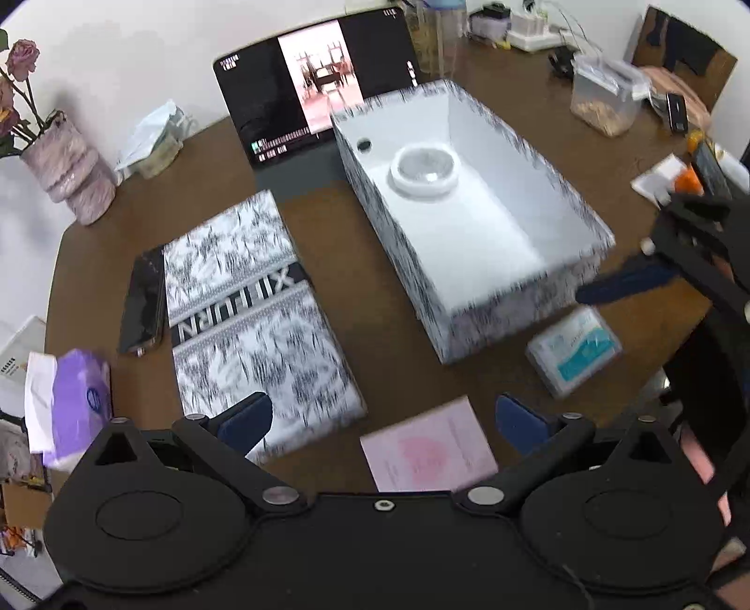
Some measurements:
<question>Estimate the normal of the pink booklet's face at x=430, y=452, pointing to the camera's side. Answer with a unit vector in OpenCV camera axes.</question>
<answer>x=-0.14, y=-0.41, z=-0.90</answer>
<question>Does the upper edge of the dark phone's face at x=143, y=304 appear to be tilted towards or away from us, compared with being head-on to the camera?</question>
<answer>Away from us.</answer>
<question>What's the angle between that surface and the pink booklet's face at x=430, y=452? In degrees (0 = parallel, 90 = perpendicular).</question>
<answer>4 degrees.</answer>
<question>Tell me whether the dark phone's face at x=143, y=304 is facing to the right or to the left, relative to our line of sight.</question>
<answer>To the left.</answer>
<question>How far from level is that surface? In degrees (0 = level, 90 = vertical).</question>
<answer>1 degree.</answer>
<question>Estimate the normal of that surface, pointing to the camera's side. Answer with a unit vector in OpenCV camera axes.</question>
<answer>x=-0.15, y=-0.46, z=-0.87</answer>
